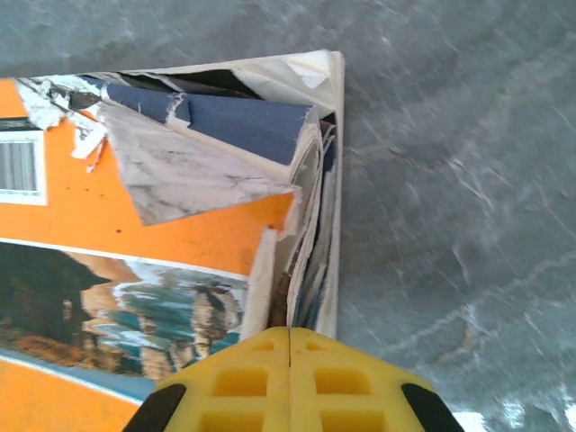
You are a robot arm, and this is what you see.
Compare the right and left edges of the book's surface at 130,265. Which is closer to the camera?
Right

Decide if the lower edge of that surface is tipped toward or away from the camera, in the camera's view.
Away

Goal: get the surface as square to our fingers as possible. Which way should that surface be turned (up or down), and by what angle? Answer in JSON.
{"turn": "down", "degrees": 19}

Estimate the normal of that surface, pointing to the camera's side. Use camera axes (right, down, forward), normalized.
(-0.31, 0.13, -0.94)

